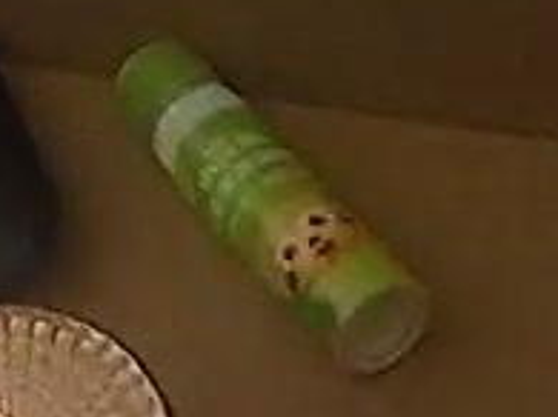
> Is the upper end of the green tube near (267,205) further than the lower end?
yes
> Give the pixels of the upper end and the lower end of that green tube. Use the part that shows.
(134,53) and (401,357)
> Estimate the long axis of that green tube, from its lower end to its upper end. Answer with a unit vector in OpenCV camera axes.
x=-0.51, y=-0.58, z=0.63
